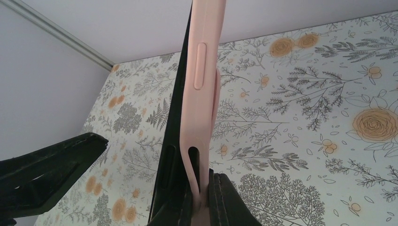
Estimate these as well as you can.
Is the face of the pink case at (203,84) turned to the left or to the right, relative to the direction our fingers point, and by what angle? right by 17 deg
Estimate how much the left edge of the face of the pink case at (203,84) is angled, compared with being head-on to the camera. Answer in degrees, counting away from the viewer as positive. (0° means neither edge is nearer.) -14
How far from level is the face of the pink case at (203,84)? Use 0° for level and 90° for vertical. 55 deg
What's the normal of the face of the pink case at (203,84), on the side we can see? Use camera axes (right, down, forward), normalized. x=0.22, y=-0.02, z=-0.98
